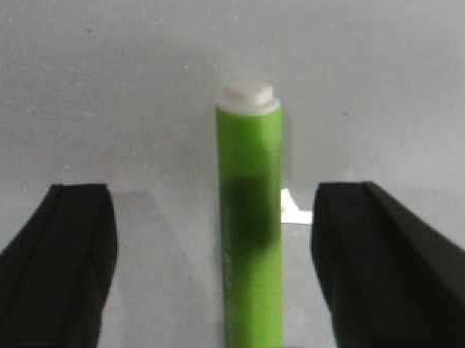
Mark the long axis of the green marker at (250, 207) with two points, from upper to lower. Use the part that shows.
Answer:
(248, 83) and (252, 347)
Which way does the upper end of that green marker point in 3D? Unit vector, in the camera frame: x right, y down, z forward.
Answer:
x=-0.02, y=-0.93, z=-0.36
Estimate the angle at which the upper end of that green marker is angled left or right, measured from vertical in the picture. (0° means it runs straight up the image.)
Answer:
left by 1°
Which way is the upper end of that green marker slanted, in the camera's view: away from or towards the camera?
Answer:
towards
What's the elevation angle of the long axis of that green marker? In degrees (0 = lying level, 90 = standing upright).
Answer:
0°
